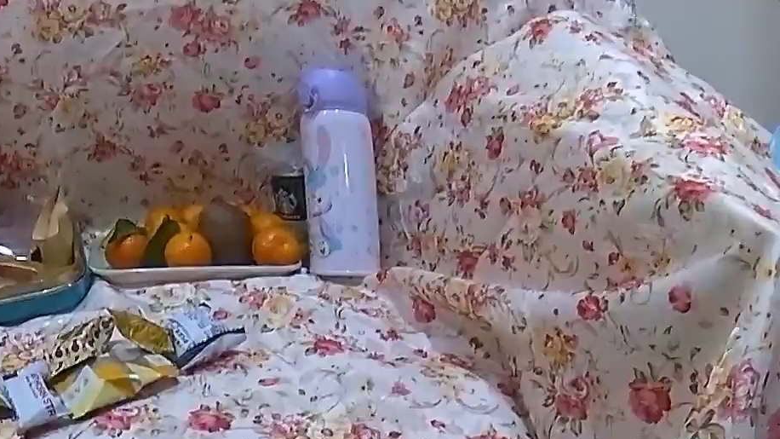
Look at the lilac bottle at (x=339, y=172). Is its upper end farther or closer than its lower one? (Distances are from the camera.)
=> Farther
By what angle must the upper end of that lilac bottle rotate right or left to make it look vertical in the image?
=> Turn it right by 5°
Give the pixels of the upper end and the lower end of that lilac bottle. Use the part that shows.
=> (x=327, y=66) and (x=345, y=280)
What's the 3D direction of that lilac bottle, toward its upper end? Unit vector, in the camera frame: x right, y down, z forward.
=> [-0.01, -1.00, 0.07]
